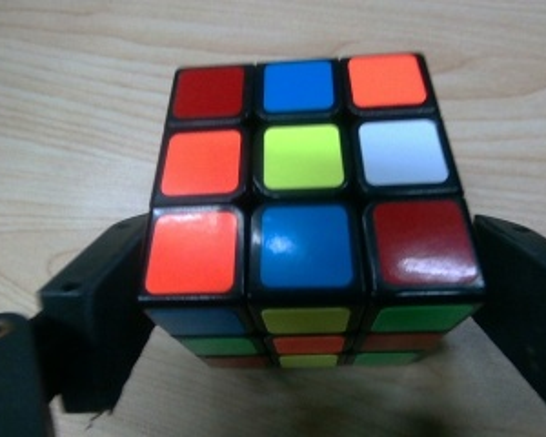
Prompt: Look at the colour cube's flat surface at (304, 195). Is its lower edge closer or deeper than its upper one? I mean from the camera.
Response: Closer

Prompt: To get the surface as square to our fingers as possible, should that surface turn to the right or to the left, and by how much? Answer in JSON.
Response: {"turn": "right", "degrees": 6}

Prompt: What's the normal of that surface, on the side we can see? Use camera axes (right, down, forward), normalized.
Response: [-0.07, -0.43, -0.90]

